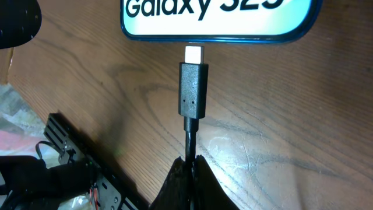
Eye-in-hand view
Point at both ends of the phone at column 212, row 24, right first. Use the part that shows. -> column 316, row 25 and column 121, row 24
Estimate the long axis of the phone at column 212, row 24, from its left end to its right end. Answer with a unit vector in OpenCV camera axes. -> (0.90, 0.17, -0.39)
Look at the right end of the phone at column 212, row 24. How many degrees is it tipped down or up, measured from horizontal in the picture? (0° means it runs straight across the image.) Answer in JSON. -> {"direction": "none", "degrees": 0}
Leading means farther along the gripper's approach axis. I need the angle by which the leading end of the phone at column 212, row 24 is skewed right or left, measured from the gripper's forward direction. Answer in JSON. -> {"direction": "left", "degrees": 65}
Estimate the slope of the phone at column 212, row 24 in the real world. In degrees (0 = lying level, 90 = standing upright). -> 6°
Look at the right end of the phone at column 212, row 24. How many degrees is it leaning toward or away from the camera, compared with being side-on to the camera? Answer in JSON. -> {"direction": "toward", "degrees": 22}
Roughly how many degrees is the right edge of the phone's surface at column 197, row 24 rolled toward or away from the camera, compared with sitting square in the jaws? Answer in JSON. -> {"direction": "toward", "degrees": 25}
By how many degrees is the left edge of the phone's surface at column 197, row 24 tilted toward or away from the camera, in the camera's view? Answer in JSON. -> {"direction": "away", "degrees": 22}
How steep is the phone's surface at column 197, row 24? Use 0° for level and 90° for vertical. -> 12°
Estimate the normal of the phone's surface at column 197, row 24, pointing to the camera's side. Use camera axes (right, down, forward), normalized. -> (-0.42, 0.17, -0.89)
